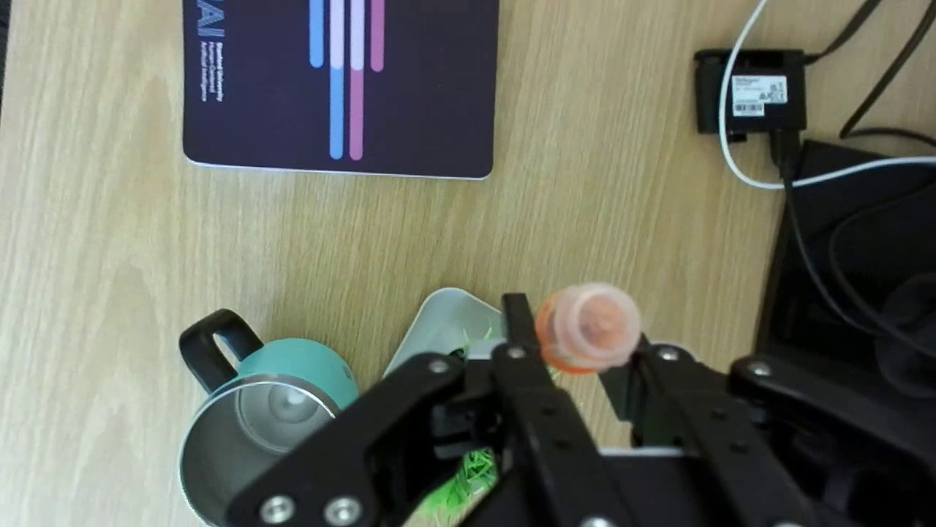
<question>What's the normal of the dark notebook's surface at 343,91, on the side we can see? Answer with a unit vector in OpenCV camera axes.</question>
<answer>[0.20, 0.10, -0.98]</answer>
